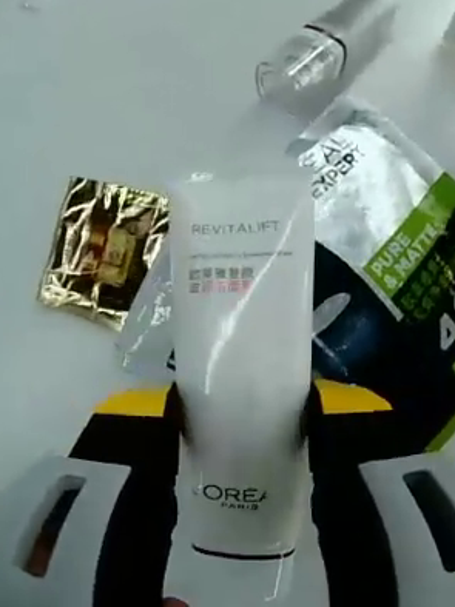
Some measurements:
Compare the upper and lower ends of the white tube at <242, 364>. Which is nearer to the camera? upper
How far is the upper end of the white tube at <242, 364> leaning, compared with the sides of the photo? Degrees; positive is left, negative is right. 3
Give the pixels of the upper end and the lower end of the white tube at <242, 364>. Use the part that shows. <232, 165> and <251, 557>
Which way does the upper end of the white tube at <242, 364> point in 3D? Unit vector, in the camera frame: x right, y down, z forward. (-0.05, -0.99, -0.09)
